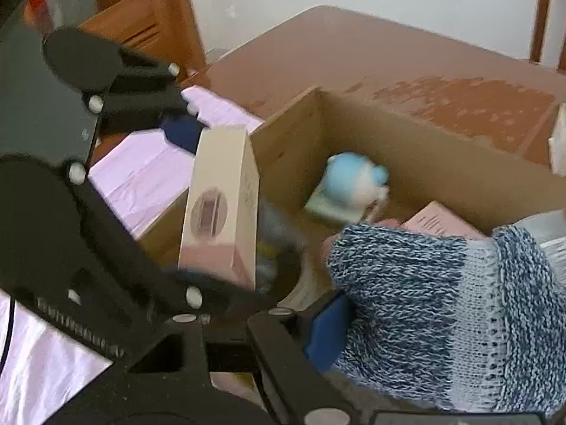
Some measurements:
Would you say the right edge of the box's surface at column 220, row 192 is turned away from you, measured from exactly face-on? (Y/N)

N

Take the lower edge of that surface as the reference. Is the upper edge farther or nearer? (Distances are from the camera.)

Farther

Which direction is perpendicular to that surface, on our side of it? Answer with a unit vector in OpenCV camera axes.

[-0.13, -0.57, -0.81]

